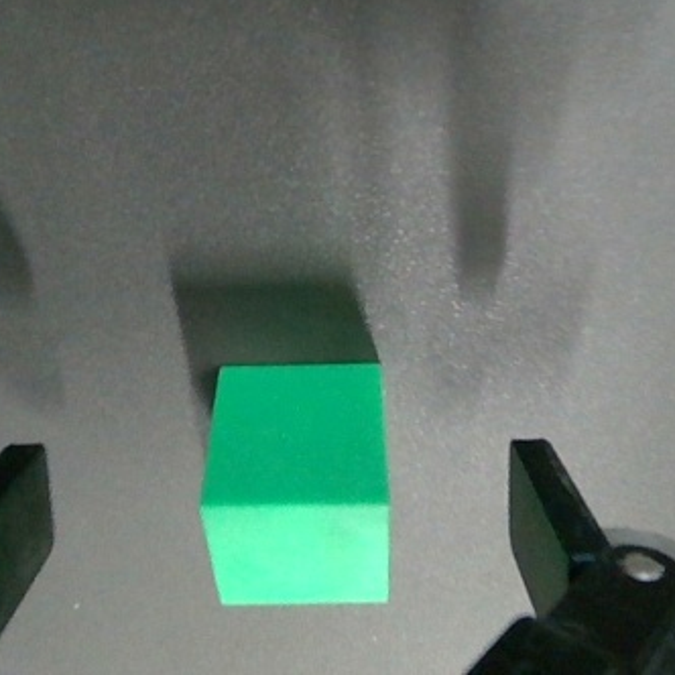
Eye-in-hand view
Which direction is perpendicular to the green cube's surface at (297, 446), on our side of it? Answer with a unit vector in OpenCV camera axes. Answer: x=-0.02, y=-0.68, z=-0.74
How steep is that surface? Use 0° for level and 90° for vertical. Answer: 88 degrees.
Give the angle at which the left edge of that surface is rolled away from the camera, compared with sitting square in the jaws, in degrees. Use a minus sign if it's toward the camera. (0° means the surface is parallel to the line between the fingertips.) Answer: 1
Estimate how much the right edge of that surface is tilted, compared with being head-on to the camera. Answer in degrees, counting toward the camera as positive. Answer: 4
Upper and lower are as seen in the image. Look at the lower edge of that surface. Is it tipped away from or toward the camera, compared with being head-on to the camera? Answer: Toward the camera.
